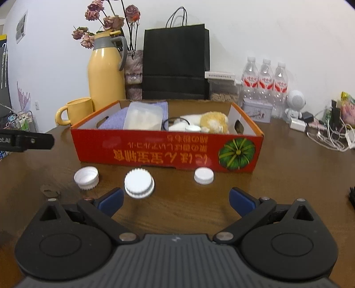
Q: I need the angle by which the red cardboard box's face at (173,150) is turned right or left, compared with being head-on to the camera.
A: Left by 8 degrees.
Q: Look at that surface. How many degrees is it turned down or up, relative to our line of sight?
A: Down by 32 degrees.
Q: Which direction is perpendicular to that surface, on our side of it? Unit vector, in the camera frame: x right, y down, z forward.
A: [-0.09, 0.49, -0.86]
